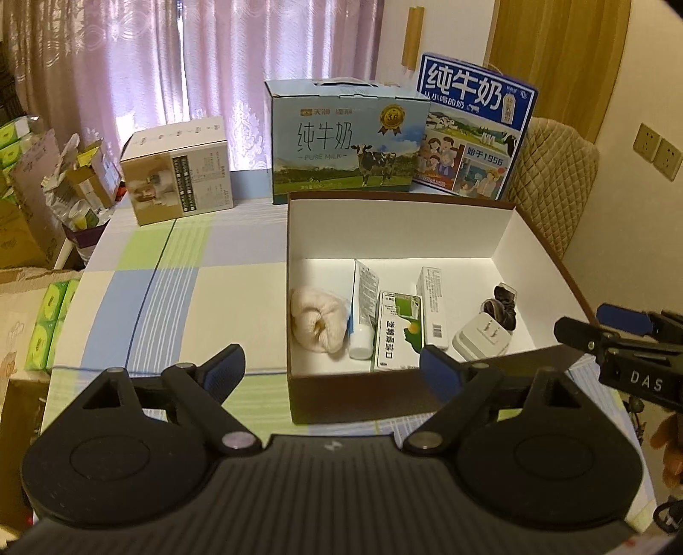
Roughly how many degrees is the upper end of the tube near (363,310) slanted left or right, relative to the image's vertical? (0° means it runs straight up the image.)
5° right
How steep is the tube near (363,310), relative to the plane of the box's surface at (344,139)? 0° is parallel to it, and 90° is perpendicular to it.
65°
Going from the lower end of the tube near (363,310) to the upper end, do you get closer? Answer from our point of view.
no
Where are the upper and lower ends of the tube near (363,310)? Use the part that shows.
(367,260) and (358,359)
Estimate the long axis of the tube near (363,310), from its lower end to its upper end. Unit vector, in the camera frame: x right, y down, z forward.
x=0.11, y=-0.67, z=0.74
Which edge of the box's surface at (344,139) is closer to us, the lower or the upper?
the upper edge
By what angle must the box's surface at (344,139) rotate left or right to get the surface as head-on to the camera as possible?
turn it 20° left
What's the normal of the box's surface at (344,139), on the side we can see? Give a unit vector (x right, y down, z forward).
x=0.30, y=0.72, z=-0.63
